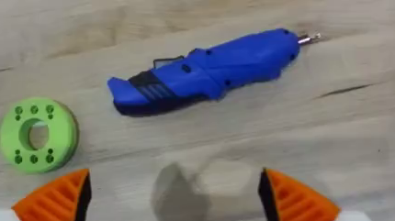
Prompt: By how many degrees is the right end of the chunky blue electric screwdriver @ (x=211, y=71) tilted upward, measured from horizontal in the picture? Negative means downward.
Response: 18

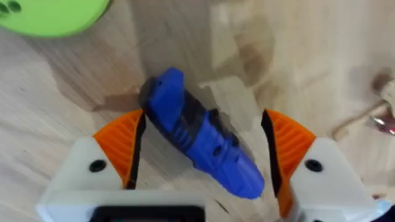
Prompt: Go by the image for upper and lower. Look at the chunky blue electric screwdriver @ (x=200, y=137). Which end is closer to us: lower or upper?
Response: upper

